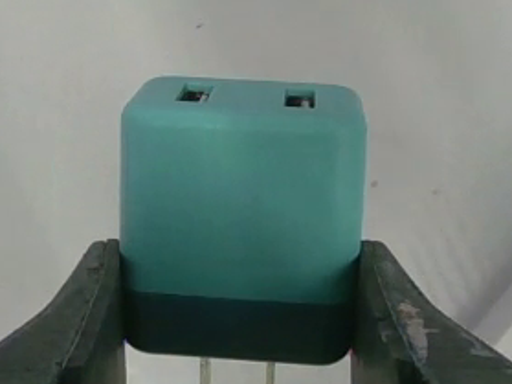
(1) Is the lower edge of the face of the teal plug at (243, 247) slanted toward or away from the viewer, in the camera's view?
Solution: Away.
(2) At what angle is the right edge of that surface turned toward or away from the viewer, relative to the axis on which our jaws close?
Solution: 3° toward.
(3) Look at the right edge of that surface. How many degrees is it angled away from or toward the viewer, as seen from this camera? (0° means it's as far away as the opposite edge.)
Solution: 4° toward.
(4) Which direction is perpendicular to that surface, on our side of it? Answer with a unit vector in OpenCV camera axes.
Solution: x=-0.05, y=0.38, z=-0.92
